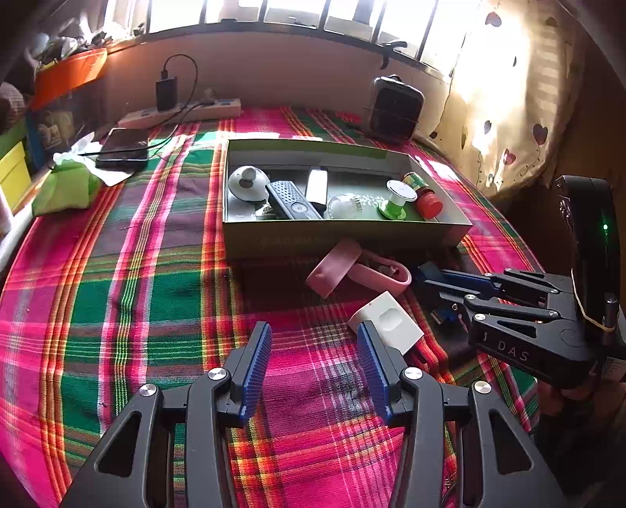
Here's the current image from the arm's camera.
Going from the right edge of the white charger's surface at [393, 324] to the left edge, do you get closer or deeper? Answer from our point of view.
closer
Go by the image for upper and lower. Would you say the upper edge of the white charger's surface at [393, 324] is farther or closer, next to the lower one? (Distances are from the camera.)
farther
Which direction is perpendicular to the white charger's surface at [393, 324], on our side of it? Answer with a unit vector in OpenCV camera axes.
(0.21, -0.65, -0.73)
